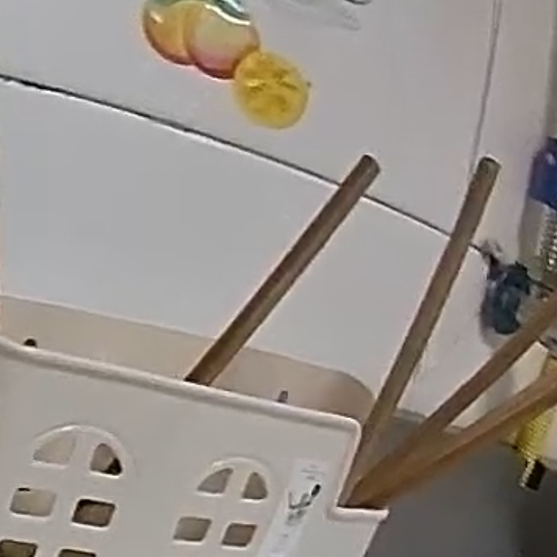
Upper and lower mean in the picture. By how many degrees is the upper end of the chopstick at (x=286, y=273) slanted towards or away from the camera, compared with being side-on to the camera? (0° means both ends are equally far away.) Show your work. Ends: upper (x=374, y=158); lower (x=192, y=386)
Axis, lower to upper (right, down, forward): [0.65, -0.75, 0.10]
Result: 7° away
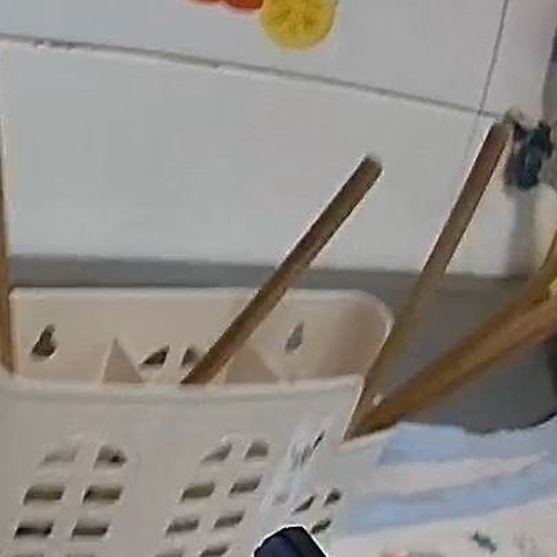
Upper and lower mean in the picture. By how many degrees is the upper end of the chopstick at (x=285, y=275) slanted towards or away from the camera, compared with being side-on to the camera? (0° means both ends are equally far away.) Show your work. Ends: upper (x=377, y=159); lower (x=188, y=388)
Axis, lower to upper (right, down, forward): [0.64, -0.75, -0.16]
Result: 9° towards
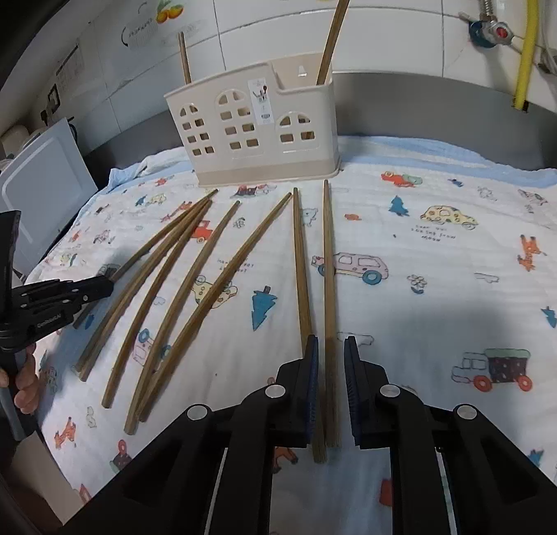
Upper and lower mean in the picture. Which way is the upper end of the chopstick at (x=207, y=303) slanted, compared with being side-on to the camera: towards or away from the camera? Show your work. Ends: upper (x=291, y=193); lower (x=139, y=420)
Axis, lower to upper (right, down, forward): [0.47, -0.73, 0.50]
Result: away
